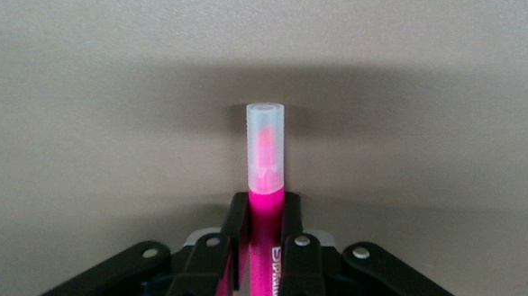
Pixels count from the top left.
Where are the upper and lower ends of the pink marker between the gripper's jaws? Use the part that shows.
(x=265, y=103) and (x=265, y=295)
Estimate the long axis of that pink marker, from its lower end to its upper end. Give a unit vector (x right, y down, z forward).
(0.00, -0.94, -0.34)
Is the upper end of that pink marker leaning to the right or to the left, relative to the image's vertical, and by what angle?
0°
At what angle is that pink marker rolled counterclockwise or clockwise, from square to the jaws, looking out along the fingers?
clockwise by 2°
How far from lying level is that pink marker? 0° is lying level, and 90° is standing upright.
0°
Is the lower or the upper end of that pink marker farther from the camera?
the lower end
